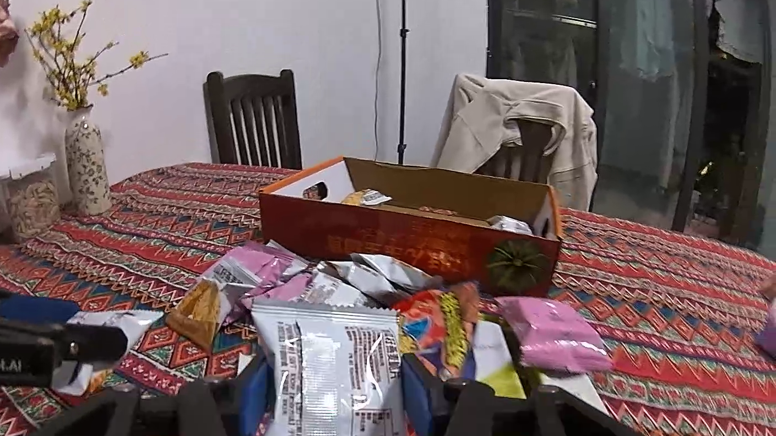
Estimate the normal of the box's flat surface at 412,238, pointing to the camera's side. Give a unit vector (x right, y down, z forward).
x=-0.33, y=0.35, z=-0.88
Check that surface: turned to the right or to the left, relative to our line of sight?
left
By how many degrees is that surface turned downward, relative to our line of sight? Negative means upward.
24
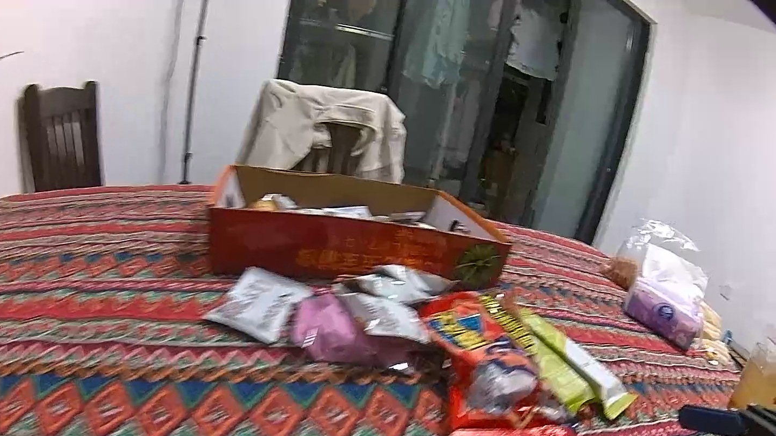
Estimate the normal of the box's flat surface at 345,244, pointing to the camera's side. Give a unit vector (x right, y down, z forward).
x=0.25, y=0.37, z=-0.89
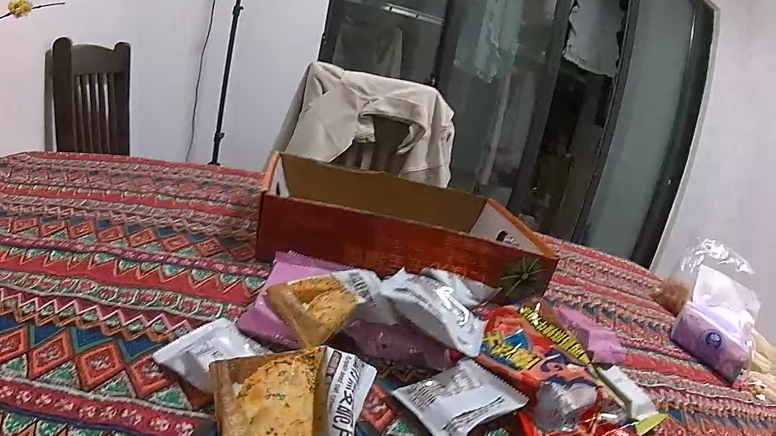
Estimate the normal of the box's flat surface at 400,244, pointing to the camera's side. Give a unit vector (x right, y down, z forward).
x=0.15, y=0.38, z=-0.91
